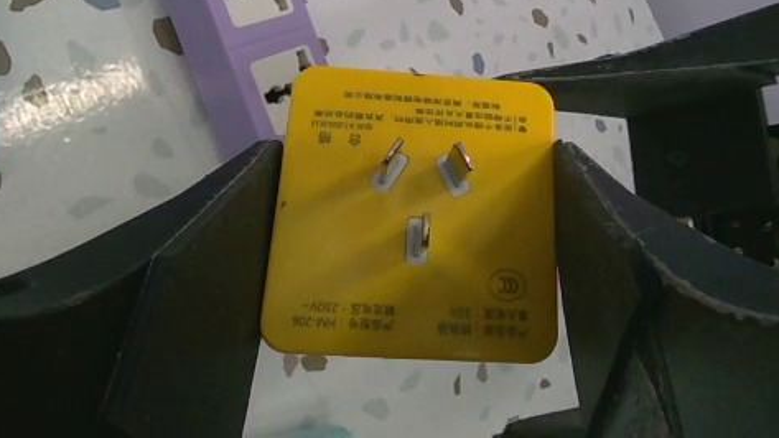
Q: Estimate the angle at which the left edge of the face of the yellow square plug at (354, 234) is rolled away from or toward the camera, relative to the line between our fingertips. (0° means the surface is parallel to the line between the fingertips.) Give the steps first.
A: Normal (right, down, forward): x=0.02, y=-0.07, z=-1.00
Line between the fingertips: x=1.00, y=0.01, z=-0.07
Result: 5° toward the camera.
